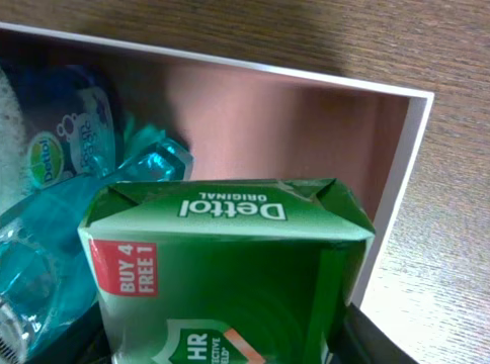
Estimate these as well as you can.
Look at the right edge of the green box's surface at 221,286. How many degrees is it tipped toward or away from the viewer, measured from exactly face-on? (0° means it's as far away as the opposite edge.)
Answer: away by 2 degrees
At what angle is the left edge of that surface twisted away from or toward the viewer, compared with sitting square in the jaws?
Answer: toward by 1 degree
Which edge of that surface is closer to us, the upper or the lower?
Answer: upper
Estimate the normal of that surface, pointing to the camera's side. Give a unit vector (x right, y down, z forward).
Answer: x=0.10, y=0.40, z=-0.91
